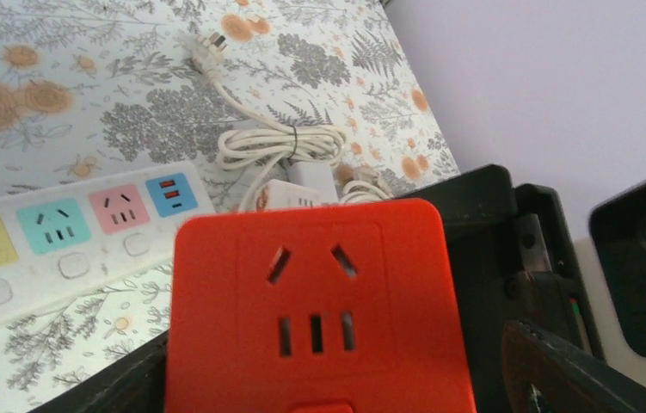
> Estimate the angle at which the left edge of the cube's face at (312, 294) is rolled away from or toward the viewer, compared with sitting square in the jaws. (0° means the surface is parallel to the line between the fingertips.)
Toward by 7°.
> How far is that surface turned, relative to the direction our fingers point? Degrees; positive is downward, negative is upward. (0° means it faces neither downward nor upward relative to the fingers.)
-43
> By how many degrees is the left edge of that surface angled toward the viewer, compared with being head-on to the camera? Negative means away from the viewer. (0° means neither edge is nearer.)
0
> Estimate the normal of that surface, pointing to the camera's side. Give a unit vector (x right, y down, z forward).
x=0.03, y=-0.31, z=-0.95
